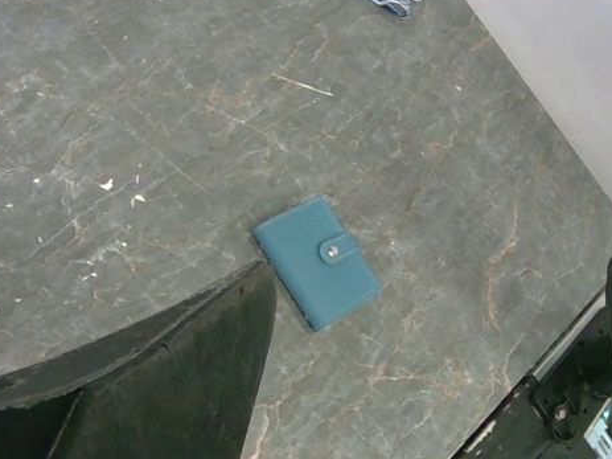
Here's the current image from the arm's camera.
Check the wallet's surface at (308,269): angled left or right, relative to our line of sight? Right.
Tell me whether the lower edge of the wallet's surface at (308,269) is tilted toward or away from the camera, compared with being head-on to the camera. Toward the camera.
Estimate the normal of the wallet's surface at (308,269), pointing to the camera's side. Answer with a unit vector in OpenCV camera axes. [0.33, -0.37, -0.87]
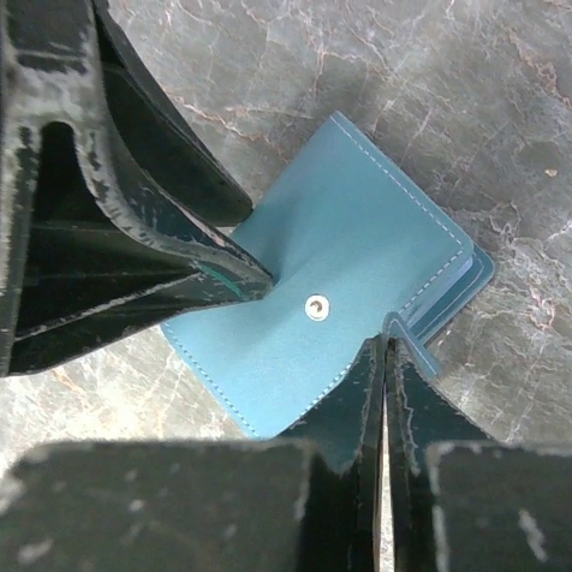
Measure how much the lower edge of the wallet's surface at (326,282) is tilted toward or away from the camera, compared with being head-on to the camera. 0 degrees.
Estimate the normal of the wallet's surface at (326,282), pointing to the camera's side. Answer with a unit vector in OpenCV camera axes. [-0.49, 0.00, -0.87]
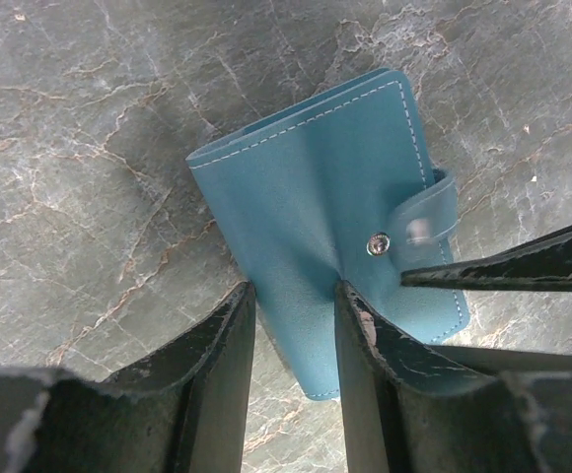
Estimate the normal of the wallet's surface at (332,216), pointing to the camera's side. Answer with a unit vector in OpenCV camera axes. [0.19, 0.34, -0.92]
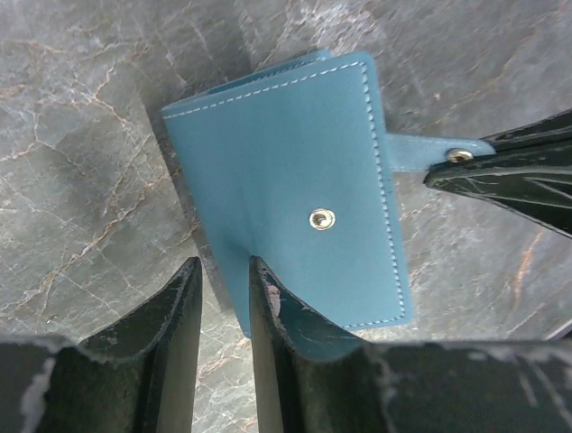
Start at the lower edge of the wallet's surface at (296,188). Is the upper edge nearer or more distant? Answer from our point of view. Nearer.
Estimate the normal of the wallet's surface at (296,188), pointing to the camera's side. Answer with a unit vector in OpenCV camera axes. [-0.06, 0.37, -0.93]
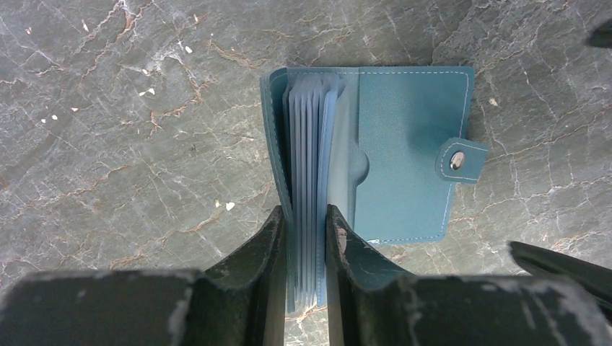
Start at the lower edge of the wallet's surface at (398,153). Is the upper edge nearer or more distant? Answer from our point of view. Nearer.
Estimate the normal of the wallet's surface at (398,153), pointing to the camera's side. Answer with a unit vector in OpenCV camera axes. [0.01, 0.36, -0.93]
